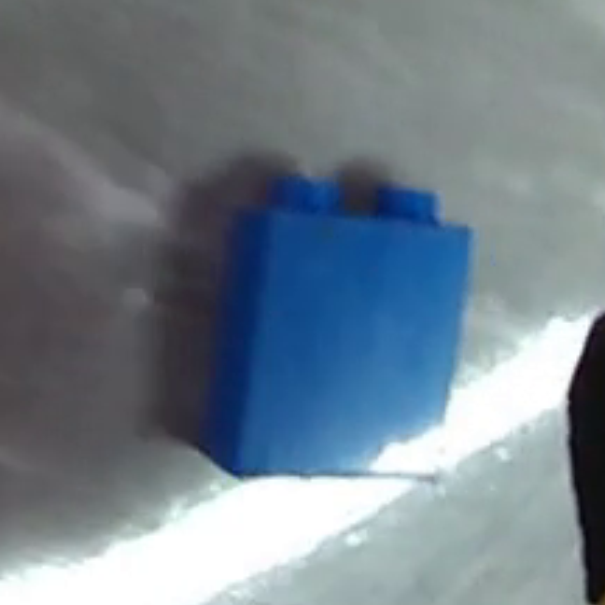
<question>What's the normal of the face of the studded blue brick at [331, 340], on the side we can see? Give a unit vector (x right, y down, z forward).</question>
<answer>x=0.36, y=0.11, z=-0.93</answer>
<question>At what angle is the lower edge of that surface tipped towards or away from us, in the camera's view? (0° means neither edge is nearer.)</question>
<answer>9° away</answer>
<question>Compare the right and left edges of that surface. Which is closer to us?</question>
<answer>left</answer>
